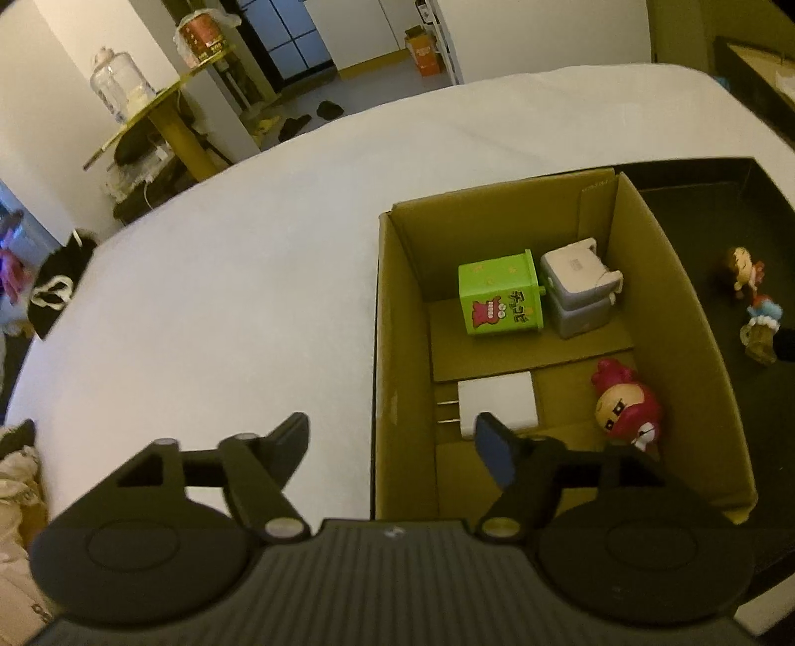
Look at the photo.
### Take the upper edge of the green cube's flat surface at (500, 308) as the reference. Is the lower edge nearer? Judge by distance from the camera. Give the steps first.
Normal (right, down, forward): [-0.26, 0.40, -0.88]
Result: No

